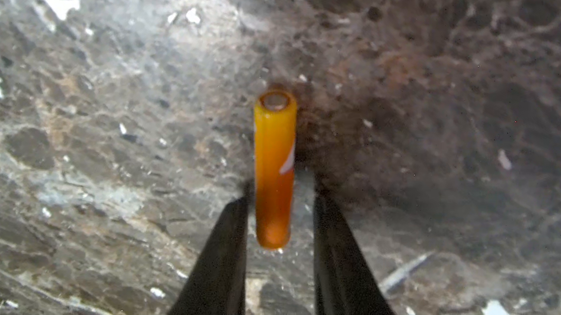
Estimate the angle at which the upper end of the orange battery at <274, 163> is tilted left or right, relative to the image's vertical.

2° right

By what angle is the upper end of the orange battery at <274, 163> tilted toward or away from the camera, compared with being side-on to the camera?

45° toward

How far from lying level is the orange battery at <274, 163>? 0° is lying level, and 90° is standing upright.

1°

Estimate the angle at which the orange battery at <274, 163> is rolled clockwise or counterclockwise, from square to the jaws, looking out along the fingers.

2° clockwise

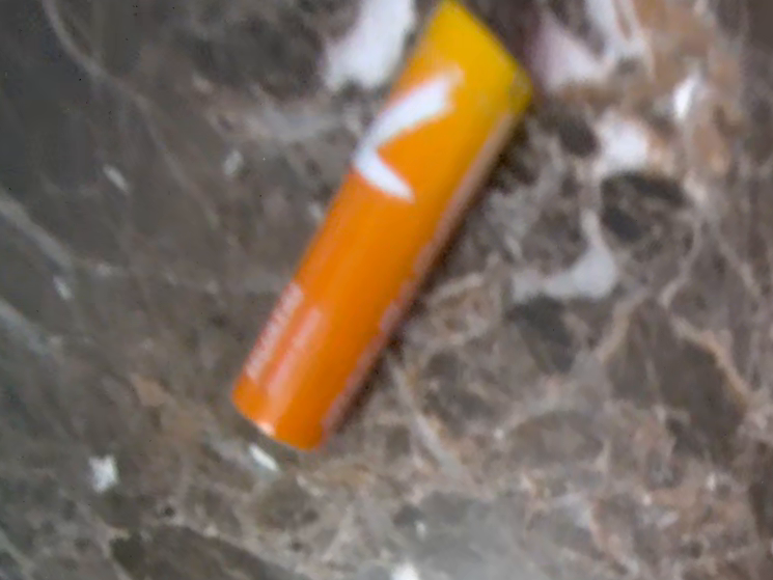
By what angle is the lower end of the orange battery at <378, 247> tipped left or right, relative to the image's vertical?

29° left

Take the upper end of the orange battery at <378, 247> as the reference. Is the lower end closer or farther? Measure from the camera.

farther

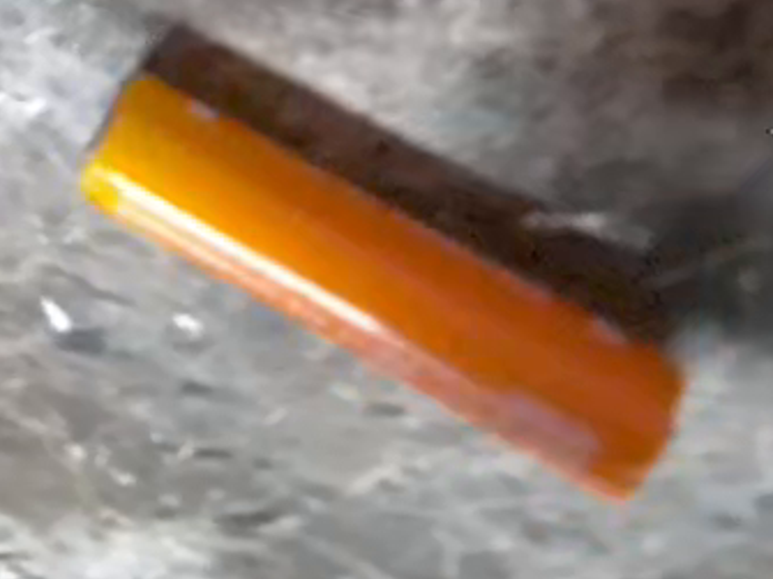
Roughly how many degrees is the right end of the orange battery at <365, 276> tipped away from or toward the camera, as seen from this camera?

5° away

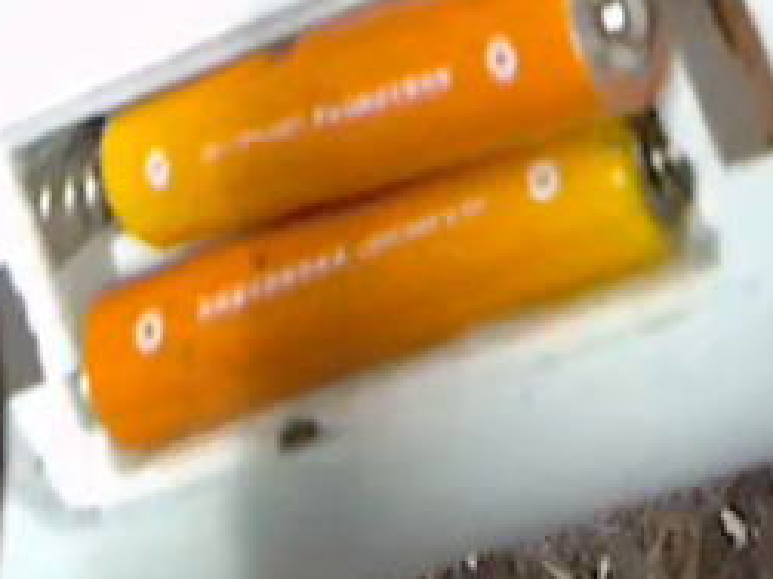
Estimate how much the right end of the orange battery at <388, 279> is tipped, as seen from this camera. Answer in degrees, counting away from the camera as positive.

-24

